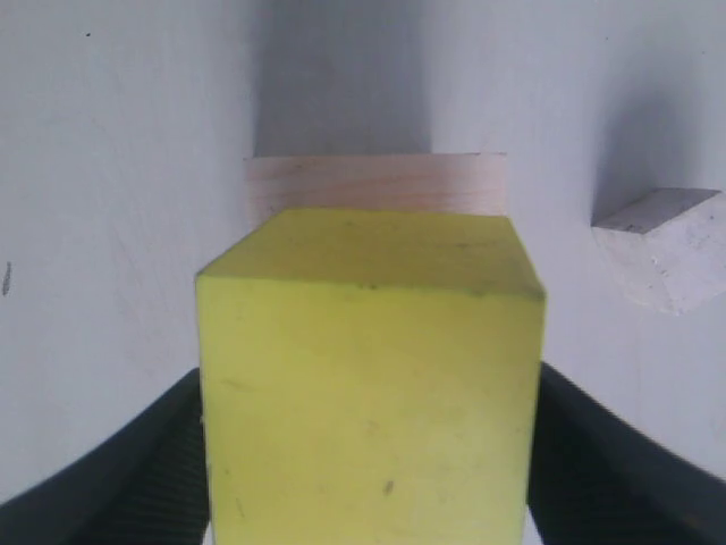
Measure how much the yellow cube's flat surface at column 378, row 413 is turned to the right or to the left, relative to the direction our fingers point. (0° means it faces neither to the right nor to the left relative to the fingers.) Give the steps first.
Normal (right, down, forward): [-0.12, 0.30, -0.95]
Fingers: [-0.01, -0.39, 0.92]
Result: Left by 8 degrees.
